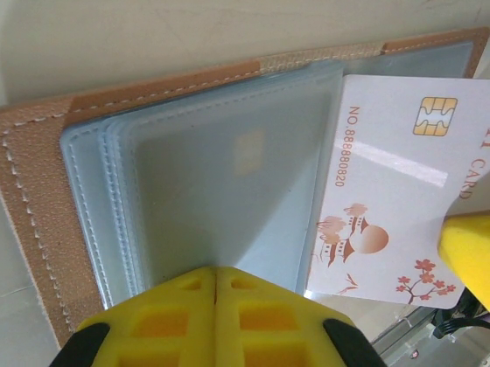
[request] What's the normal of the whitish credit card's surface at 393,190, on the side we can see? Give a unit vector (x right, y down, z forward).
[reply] [-0.03, 0.47, -0.88]
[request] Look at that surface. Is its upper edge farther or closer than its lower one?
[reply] Closer.
